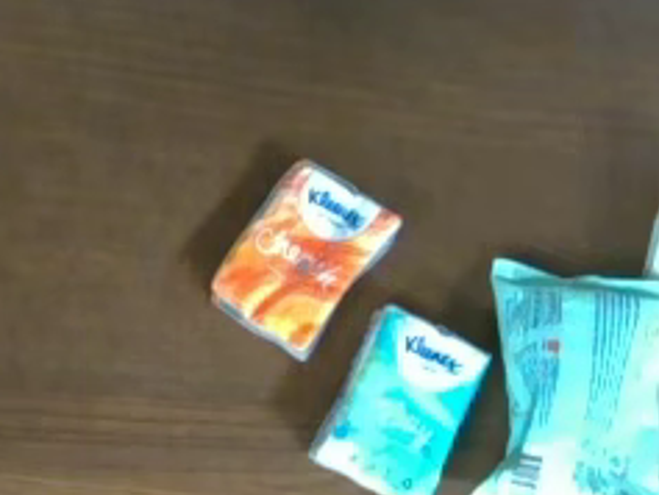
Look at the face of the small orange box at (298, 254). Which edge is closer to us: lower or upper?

Lower.

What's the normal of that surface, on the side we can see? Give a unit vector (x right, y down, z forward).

[0.06, -0.30, -0.95]

